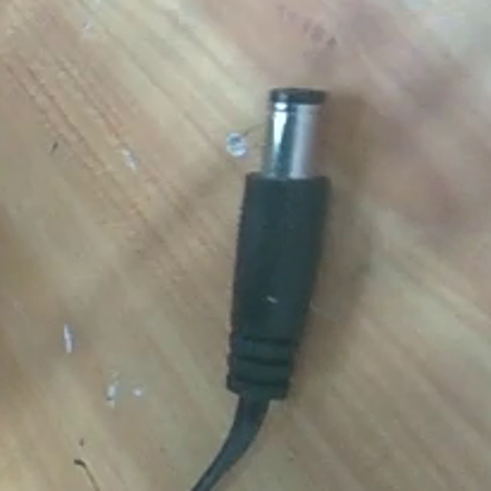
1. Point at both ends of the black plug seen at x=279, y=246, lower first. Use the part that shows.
x=261, y=402 and x=297, y=89
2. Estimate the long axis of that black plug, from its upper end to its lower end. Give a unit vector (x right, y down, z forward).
[-0.09, 0.98, 0.16]
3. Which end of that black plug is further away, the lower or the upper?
the lower end
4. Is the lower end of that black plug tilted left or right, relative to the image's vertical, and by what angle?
6° left
